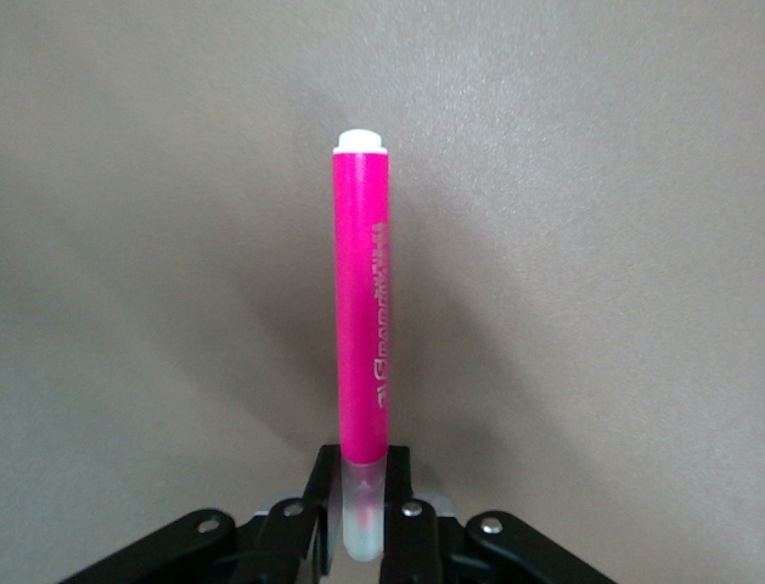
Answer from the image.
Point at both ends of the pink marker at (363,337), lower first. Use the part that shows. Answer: (365,559) and (362,129)
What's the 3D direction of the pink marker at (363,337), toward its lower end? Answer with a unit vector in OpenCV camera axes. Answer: [0.00, 0.96, 0.27]
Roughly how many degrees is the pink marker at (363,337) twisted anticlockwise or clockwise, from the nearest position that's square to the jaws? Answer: Clockwise by 2 degrees.
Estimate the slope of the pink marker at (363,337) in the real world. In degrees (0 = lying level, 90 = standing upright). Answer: 3 degrees.
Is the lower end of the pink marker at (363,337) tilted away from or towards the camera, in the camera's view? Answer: Away.
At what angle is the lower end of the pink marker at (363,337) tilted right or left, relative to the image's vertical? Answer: 0 degrees.
